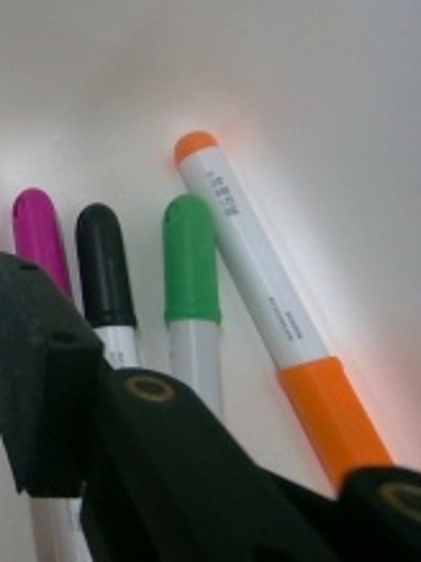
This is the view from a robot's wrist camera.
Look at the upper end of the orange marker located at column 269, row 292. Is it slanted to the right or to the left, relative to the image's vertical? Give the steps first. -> Ends: upper column 189, row 134; lower column 366, row 482
Result: Left
